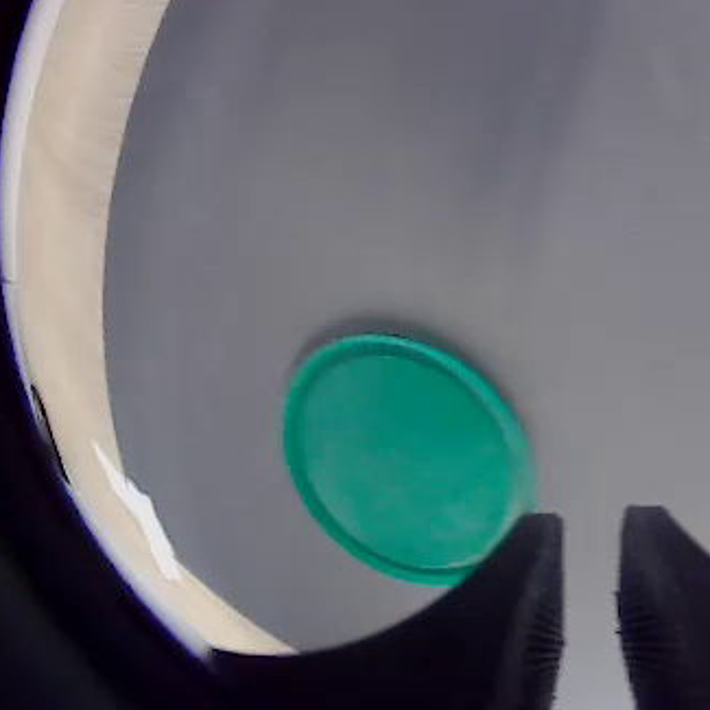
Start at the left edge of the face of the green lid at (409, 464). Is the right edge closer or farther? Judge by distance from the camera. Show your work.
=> Normal (right, down, forward): [-0.42, 0.11, -0.90]
Result: closer
